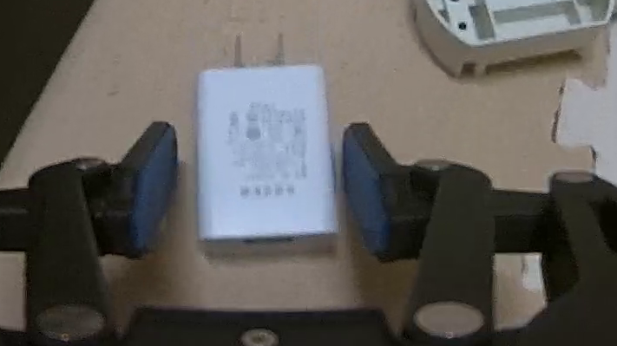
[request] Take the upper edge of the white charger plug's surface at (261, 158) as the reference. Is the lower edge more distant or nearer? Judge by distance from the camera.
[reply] Nearer
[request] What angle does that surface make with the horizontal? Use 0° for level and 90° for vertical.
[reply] 1 degree
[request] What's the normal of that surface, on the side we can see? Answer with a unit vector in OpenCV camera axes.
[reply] (0.05, -0.30, -0.95)
